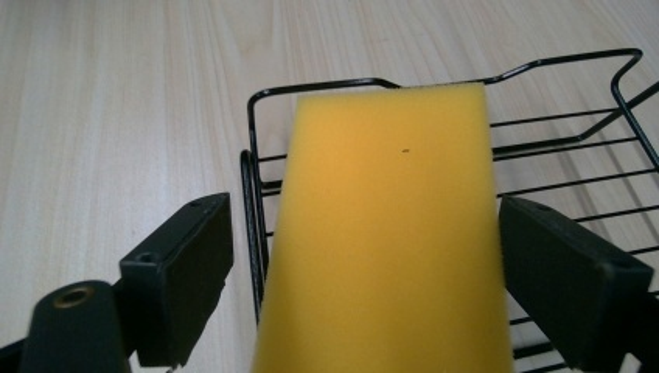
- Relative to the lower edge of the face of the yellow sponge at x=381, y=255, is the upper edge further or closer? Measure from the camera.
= Further.
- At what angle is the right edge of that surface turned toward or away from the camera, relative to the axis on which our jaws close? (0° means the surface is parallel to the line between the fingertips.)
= Toward the camera by 1 degree.
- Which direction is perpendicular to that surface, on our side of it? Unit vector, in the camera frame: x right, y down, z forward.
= x=-0.01, y=-0.43, z=-0.90
